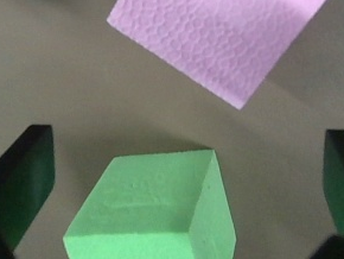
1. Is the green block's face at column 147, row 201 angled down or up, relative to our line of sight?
Up
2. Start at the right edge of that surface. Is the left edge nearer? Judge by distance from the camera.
No
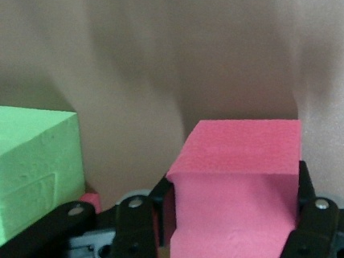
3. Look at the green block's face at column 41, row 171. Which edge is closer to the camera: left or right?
Left
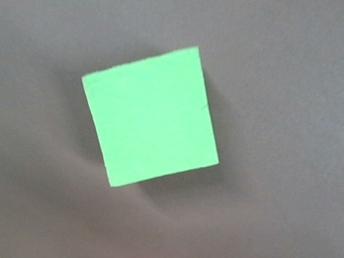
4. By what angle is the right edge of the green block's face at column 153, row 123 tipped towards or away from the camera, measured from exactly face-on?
6 deg towards
